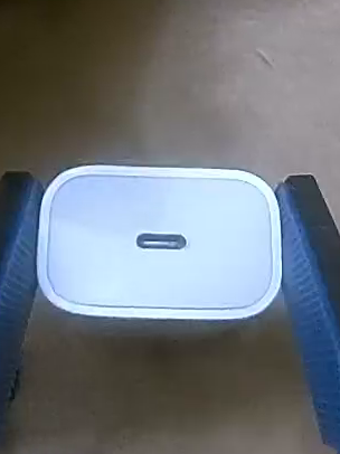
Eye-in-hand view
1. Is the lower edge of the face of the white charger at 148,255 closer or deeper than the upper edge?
deeper
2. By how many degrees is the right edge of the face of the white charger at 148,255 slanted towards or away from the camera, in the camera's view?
towards by 6 degrees
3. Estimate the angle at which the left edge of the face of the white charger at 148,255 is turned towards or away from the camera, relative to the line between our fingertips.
away by 5 degrees
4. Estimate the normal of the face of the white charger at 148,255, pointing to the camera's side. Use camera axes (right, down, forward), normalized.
(-0.07, 0.17, -0.98)
